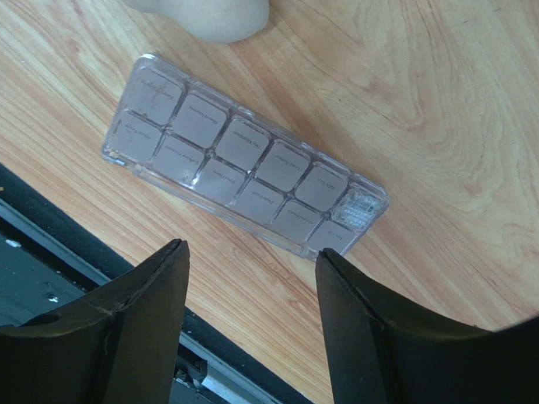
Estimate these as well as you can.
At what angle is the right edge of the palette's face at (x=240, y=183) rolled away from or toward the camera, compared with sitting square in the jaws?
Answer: toward the camera by 1°
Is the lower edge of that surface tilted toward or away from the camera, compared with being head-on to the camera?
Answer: away from the camera
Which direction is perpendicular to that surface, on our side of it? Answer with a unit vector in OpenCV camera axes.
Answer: x=0.01, y=0.51, z=-0.86
